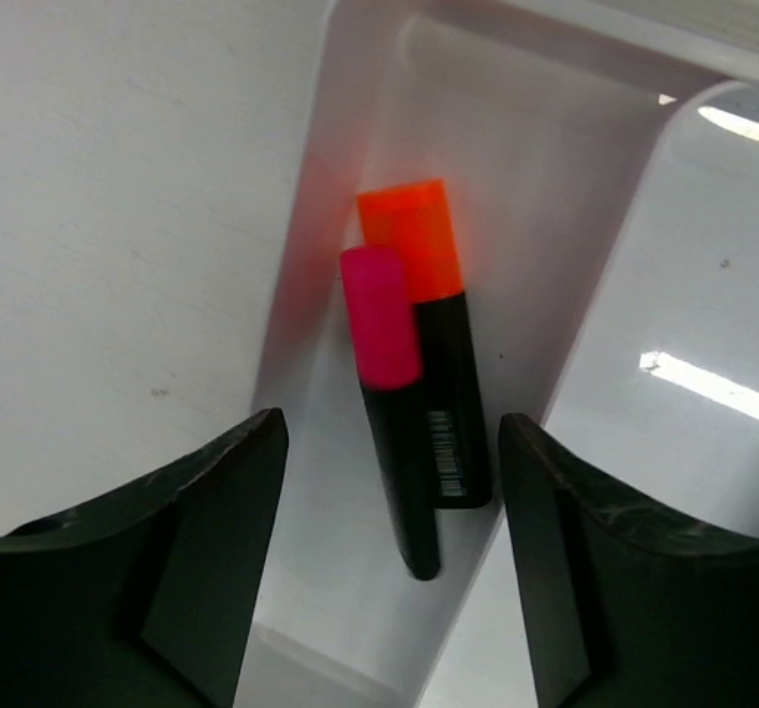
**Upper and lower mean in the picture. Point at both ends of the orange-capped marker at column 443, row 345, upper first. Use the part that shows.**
column 412, row 182 and column 473, row 507

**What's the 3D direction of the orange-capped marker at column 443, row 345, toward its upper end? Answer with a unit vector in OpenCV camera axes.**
(-0.21, -0.93, -0.30)

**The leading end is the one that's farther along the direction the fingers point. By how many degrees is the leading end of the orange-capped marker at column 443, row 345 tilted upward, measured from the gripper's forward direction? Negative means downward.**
59

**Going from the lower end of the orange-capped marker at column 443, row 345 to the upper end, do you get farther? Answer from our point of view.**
no

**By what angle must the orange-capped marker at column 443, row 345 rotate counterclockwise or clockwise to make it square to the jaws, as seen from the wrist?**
turn it 13° clockwise

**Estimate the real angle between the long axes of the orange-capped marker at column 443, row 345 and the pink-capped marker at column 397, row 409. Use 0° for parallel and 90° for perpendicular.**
3°

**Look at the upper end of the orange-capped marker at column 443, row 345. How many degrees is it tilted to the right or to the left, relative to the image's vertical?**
11° to the left

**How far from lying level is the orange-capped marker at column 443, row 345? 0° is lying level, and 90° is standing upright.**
2°

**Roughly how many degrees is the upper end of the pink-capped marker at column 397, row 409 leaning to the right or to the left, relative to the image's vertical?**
10° to the left

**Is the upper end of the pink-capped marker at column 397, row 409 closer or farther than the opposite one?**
closer

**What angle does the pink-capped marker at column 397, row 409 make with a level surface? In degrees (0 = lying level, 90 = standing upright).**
3°

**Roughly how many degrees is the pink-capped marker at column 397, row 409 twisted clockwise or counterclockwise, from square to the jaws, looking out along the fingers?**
10° counterclockwise

